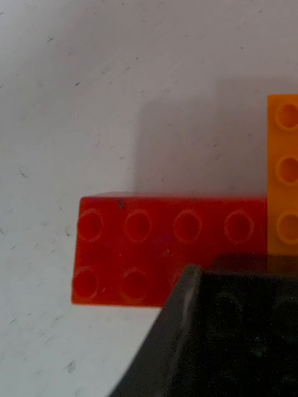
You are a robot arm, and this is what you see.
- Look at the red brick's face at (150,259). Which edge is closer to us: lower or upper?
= The upper edge.
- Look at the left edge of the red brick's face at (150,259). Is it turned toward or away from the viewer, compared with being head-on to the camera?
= Away from the viewer.
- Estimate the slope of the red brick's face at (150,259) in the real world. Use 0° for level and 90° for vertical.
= 1°.
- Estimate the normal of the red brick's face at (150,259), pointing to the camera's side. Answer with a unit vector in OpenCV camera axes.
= x=-0.36, y=0.09, z=-0.93
